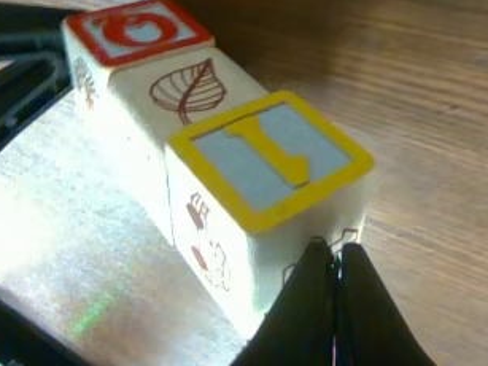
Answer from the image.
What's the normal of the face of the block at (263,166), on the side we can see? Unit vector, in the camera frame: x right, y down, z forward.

x=-0.05, y=-0.67, z=-0.74

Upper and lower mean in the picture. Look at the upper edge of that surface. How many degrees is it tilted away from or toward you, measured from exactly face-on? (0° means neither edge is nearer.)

44° away from me

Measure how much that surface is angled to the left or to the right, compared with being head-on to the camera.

2° to the left

